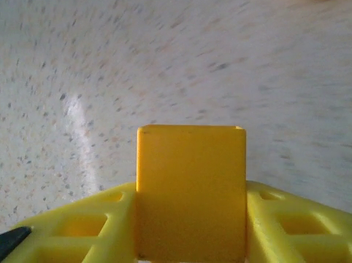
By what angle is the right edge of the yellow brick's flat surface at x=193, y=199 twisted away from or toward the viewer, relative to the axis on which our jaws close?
Toward the viewer by 2 degrees

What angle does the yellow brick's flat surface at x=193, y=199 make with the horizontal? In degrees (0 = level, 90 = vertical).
8 degrees

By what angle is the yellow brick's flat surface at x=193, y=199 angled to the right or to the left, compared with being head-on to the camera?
To the left by 2 degrees

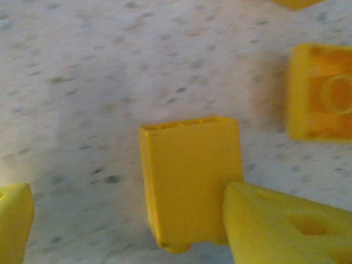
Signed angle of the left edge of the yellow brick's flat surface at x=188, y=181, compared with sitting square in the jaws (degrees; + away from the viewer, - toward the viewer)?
-5

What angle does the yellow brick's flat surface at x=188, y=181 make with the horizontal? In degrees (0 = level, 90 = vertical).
3 degrees

